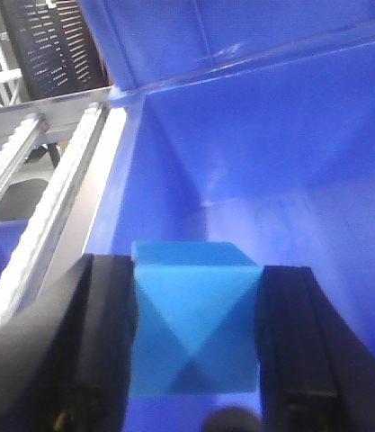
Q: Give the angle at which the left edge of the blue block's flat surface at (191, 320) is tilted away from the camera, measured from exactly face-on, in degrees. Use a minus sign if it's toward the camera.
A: -3
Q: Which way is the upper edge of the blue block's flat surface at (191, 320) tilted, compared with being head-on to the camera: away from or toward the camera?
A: toward
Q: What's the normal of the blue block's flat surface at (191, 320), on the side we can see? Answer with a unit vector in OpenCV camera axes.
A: [0.03, 0.28, -0.96]
